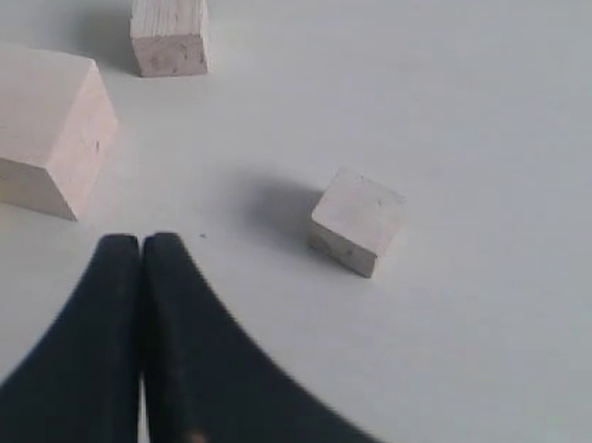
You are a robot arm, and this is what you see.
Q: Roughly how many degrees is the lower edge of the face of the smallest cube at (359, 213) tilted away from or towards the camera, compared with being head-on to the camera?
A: 24° towards the camera.
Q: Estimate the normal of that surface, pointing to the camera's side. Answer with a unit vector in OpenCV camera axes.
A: [0.01, -0.40, -0.92]
